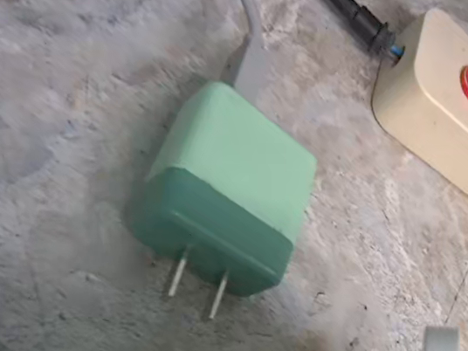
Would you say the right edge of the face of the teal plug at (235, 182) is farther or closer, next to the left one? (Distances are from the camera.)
Farther.

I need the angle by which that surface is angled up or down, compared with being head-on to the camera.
Up by 21°.

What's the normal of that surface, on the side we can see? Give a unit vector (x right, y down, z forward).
x=0.47, y=-0.32, z=-0.82

